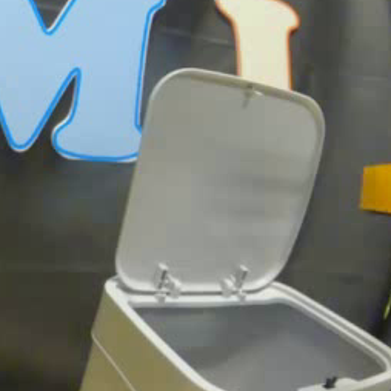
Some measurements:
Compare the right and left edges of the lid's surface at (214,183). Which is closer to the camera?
the left edge
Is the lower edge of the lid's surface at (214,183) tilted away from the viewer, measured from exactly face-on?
yes
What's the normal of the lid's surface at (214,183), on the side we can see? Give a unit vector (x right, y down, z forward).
[0.55, 0.27, -0.79]
